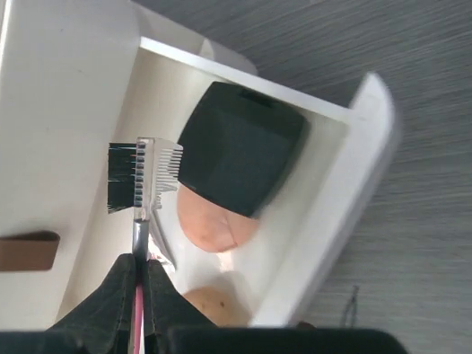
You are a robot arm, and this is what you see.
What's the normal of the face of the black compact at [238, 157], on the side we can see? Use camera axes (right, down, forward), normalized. x=-0.32, y=-0.05, z=-0.95
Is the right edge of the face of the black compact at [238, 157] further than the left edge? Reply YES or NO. NO
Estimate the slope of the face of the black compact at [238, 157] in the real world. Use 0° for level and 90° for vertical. 8 deg
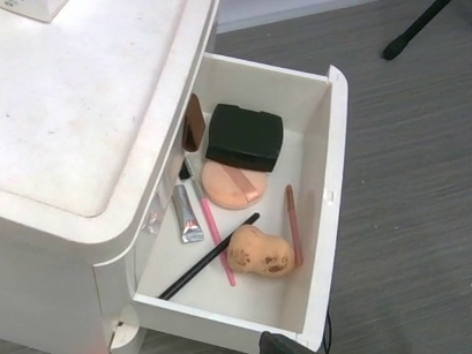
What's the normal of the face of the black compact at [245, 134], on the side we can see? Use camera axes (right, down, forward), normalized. x=0.22, y=-0.64, z=-0.74
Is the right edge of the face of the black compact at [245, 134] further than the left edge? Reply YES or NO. YES
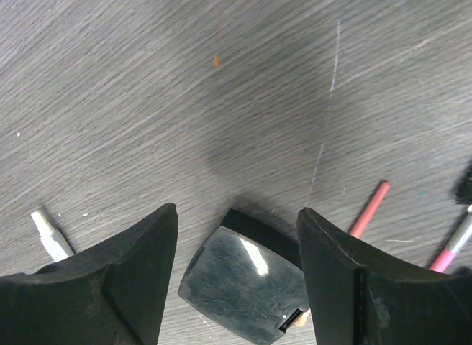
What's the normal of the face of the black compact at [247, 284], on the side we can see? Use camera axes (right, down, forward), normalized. x=-0.26, y=0.36, z=-0.90
